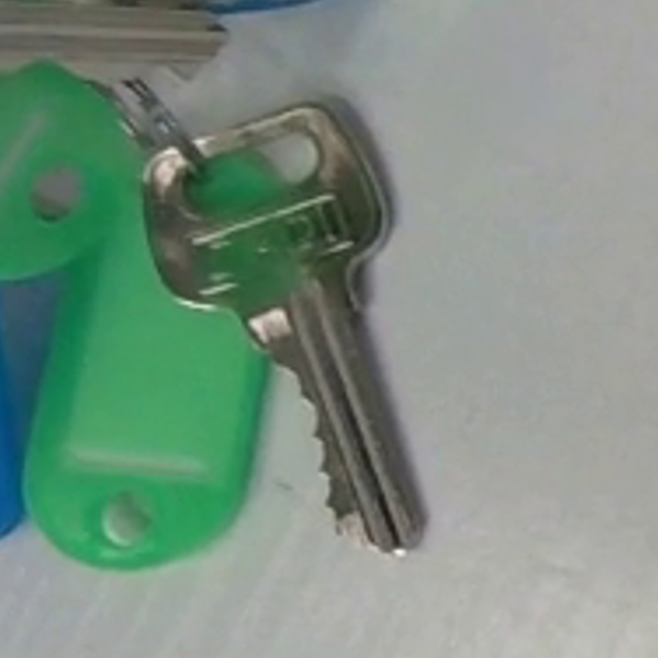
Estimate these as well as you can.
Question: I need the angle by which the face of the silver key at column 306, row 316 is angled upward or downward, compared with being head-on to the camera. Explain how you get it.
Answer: Normal (right, down, forward): [-0.32, -0.08, -0.94]
Result: 5° up.

